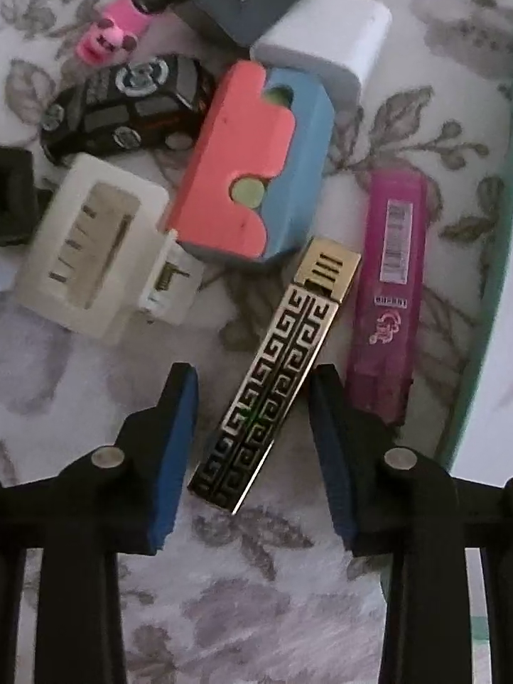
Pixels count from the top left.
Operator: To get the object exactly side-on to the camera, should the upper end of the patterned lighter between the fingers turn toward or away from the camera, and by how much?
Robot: turn it away from the camera by 6°
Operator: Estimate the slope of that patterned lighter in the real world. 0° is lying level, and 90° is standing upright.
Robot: 6°
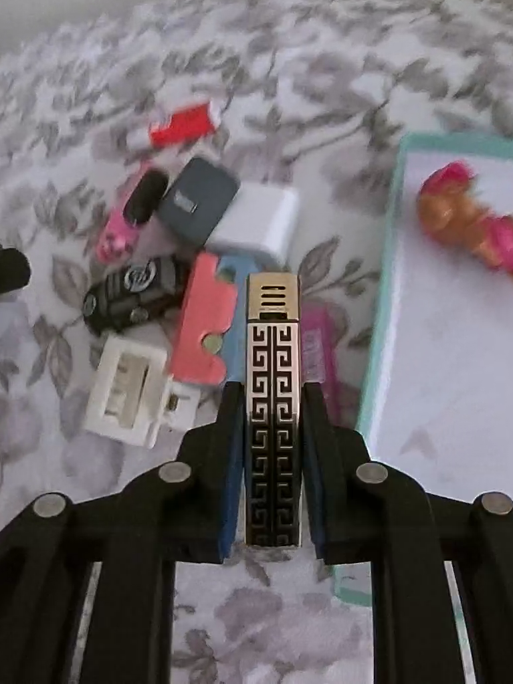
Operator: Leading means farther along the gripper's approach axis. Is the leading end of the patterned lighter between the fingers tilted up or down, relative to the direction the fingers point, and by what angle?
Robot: up by 55°
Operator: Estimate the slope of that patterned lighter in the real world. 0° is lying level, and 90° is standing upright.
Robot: 7°
